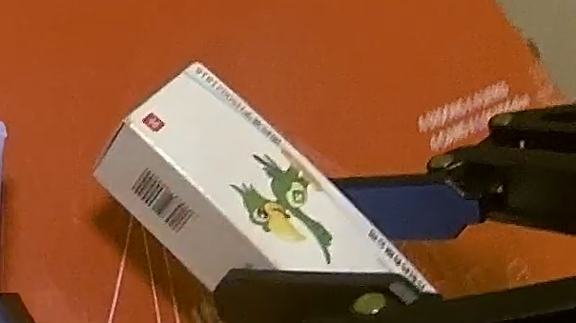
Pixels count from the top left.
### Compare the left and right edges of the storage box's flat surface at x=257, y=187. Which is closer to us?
left

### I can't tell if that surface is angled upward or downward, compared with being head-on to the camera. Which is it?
up

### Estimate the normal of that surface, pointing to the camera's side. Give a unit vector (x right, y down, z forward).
x=0.48, y=-0.54, z=-0.69

